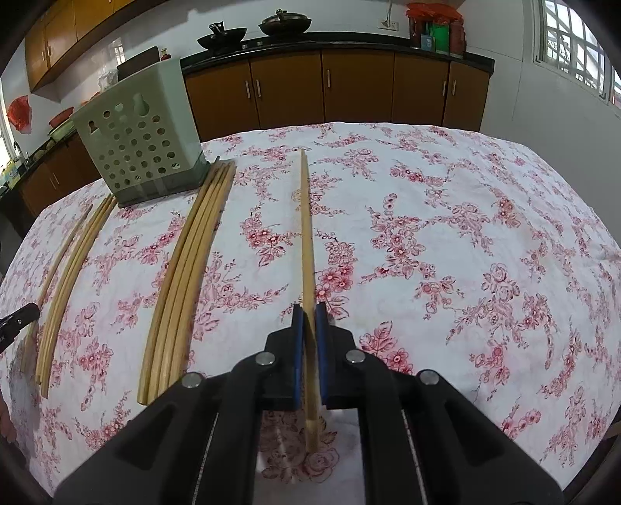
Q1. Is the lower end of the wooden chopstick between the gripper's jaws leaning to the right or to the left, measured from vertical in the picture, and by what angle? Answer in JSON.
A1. {"direction": "right", "degrees": 2}

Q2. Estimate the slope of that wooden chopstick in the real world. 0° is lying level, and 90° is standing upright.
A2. 1 deg

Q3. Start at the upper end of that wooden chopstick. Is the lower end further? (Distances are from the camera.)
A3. no

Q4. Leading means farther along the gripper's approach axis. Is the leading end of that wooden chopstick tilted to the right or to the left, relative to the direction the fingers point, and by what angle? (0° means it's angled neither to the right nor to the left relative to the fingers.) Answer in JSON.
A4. {"direction": "left", "degrees": 2}

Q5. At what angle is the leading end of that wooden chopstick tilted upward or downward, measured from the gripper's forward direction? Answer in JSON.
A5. {"direction": "up", "degrees": 34}

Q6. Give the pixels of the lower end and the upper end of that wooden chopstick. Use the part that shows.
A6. 313,452 and 303,149

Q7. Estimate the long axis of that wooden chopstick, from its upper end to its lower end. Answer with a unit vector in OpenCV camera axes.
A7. (0.03, 0.75, -0.66)

